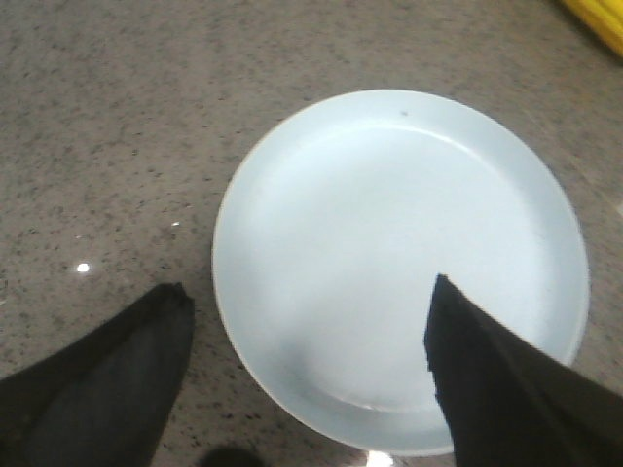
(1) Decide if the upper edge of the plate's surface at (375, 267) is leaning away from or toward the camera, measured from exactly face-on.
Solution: Away
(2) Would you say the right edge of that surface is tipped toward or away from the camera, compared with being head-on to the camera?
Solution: Away
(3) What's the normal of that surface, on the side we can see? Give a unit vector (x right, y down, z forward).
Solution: (0.14, -0.30, -0.94)
